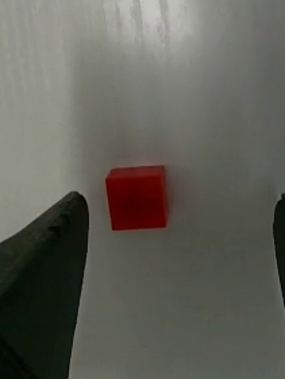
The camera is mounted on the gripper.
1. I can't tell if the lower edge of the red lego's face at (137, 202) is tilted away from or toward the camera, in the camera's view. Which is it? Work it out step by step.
Normal (right, down, forward): x=-0.14, y=0.35, z=-0.93
Result: Away.
